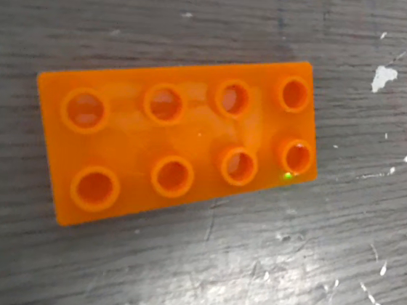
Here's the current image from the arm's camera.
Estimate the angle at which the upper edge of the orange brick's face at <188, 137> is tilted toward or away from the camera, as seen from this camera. Toward by 5°
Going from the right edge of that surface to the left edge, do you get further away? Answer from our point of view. No
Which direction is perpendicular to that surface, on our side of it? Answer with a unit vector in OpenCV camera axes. (0.19, 0.10, -0.98)
